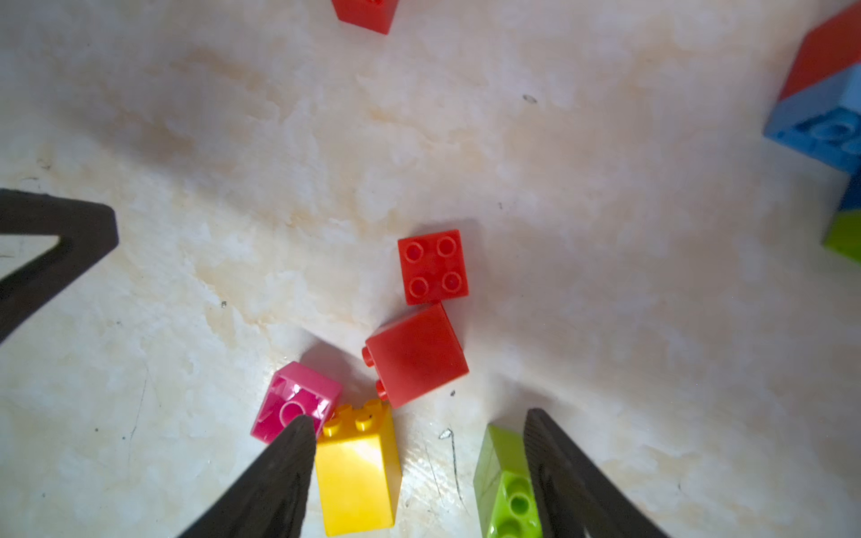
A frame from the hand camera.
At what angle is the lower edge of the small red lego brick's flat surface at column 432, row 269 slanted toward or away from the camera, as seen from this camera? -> Away by 1 degree.
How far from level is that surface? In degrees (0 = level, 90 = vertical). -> 2 degrees.
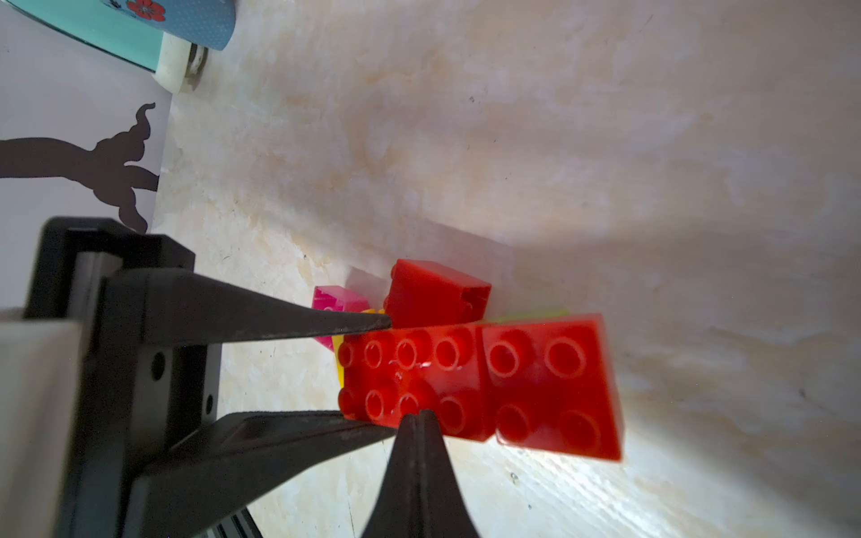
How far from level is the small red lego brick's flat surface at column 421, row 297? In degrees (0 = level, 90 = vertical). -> 1 degree.
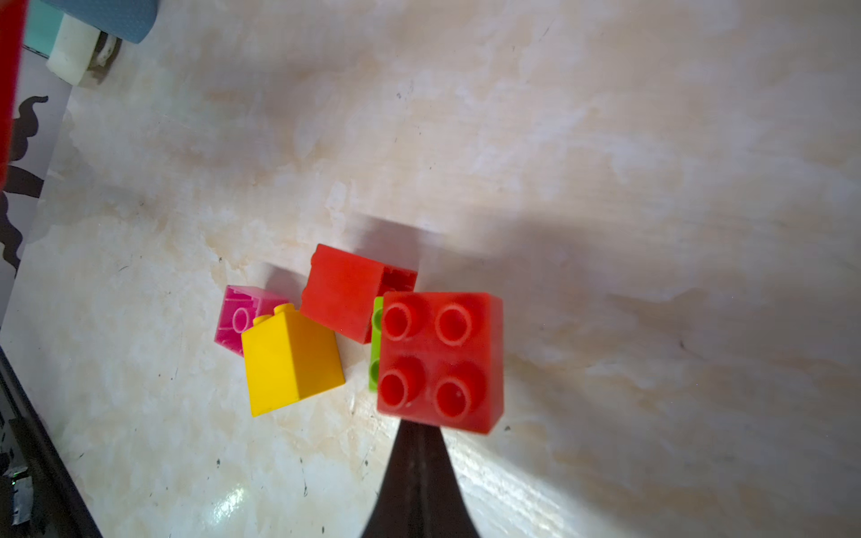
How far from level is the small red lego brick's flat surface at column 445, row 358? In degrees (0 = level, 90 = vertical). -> 2 degrees.
